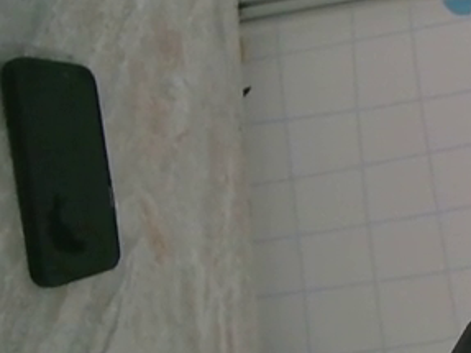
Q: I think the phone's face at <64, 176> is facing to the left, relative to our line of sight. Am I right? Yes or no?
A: No.
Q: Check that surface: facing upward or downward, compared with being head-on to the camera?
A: Up.
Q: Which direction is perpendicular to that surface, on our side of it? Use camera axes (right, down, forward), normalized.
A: [0.88, -0.14, -0.46]
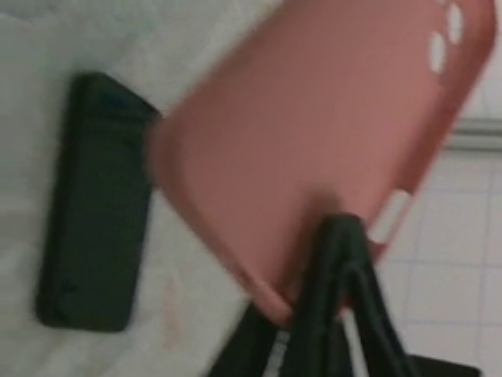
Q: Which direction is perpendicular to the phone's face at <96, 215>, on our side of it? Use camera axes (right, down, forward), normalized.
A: [0.89, 0.02, -0.46]
